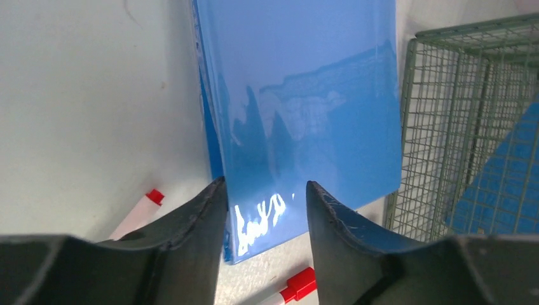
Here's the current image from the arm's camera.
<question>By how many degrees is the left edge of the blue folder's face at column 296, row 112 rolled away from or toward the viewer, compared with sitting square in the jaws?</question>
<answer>Toward by 32°.</answer>
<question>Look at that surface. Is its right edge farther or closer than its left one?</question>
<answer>Farther.</answer>
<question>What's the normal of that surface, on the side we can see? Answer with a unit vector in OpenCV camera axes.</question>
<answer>(0.53, 0.12, -0.84)</answer>
